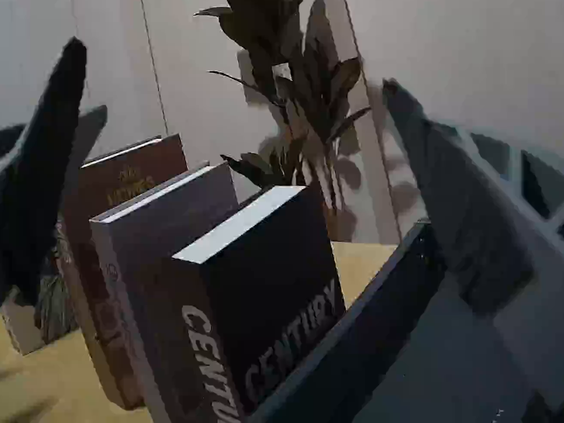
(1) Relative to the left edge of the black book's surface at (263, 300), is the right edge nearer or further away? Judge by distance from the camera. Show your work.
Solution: Normal (right, down, forward): x=0.80, y=0.03, z=-0.60
Result: Further away
